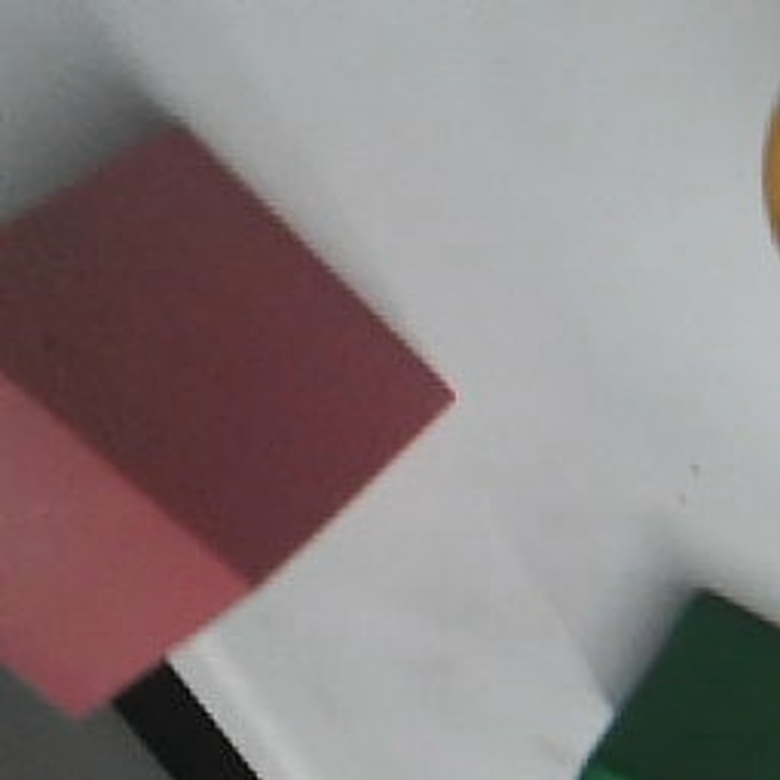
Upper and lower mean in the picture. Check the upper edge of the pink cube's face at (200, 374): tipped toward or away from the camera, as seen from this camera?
away
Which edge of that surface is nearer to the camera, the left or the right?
left
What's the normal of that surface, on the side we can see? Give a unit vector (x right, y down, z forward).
[0.51, -0.45, -0.74]
